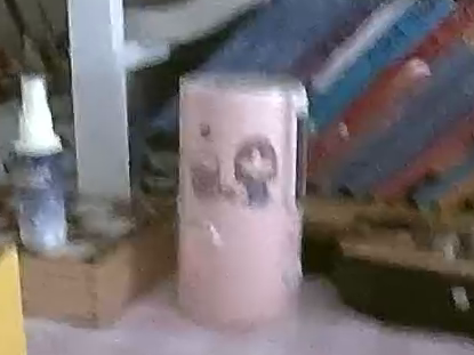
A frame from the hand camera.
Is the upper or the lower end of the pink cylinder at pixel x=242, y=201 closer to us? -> upper
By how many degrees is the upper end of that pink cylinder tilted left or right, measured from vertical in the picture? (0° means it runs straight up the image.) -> 1 degree right
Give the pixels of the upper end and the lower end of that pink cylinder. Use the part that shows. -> x=243, y=74 and x=239, y=328
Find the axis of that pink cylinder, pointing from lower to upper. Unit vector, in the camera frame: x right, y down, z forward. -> [0.02, -0.98, -0.21]
